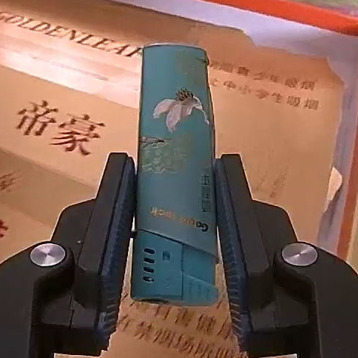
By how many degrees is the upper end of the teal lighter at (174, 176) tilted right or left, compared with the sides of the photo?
1° left
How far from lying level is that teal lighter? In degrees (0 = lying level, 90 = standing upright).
0°
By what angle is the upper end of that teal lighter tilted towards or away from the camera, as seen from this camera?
33° away
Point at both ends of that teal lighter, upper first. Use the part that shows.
(171, 43) and (178, 307)
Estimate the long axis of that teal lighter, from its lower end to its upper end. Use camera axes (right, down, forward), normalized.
(-0.03, -0.87, 0.49)
